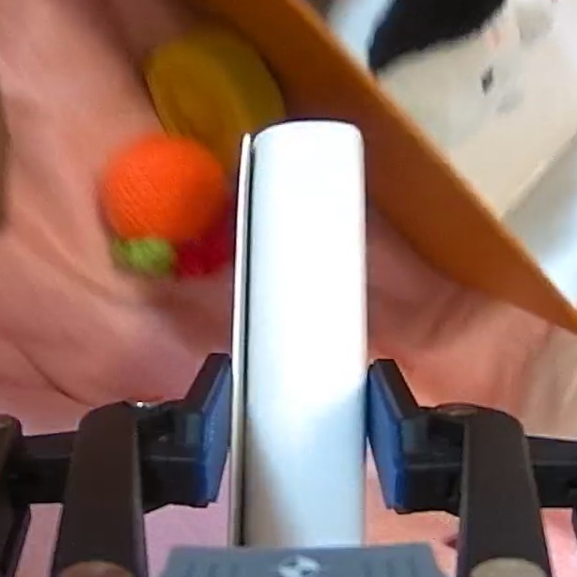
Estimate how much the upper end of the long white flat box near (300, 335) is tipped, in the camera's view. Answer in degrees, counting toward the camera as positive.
-13
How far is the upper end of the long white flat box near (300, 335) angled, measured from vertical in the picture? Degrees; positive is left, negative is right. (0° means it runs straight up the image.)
-3
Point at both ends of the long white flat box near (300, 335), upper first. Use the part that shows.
(312, 119) and (288, 549)
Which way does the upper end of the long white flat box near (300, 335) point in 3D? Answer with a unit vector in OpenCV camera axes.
[0.06, -0.96, 0.26]
